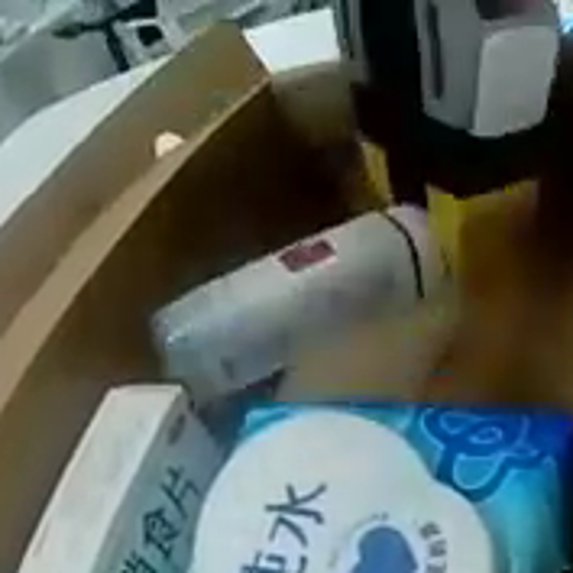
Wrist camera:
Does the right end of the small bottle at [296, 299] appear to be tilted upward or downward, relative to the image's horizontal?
Upward
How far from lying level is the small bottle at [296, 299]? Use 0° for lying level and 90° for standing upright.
7°
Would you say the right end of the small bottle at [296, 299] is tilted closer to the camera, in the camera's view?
No
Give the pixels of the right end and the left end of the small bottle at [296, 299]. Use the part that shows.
[433, 239] and [164, 369]
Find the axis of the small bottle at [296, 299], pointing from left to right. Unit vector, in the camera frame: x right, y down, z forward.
x=0.90, y=-0.41, z=0.15
